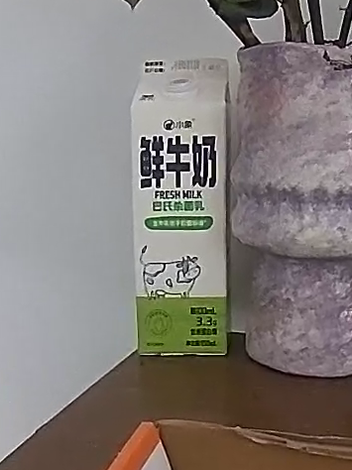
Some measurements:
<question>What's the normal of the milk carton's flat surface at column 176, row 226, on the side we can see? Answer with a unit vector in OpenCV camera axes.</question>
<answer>x=-0.14, y=0.16, z=-0.98</answer>
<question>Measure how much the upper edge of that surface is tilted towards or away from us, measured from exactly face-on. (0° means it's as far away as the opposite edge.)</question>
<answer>Towards by 9 degrees</answer>
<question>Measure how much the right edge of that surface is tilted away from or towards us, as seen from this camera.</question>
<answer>Towards by 8 degrees</answer>
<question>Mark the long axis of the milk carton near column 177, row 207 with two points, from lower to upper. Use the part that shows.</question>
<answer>column 183, row 355 and column 174, row 60</answer>
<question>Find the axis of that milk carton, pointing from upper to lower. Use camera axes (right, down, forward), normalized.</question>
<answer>x=0.04, y=0.99, z=0.15</answer>
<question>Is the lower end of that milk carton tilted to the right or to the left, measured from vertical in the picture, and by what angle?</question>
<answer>Right by 2 degrees</answer>
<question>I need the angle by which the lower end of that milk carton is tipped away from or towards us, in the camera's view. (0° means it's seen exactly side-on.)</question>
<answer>Away by 7 degrees</answer>
